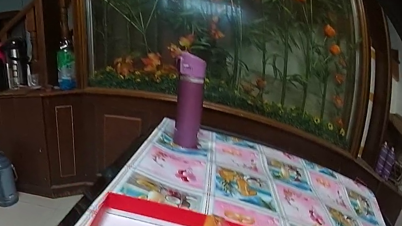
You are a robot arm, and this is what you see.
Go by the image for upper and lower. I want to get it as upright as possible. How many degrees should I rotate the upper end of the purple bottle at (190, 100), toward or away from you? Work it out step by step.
Ends: upper (192, 52); lower (185, 147)
Axis, lower to upper (right, down, forward): x=0.16, y=-0.97, z=-0.20
Up: x=0.22, y=-0.96, z=-0.17
Result: turn it 2° away from me
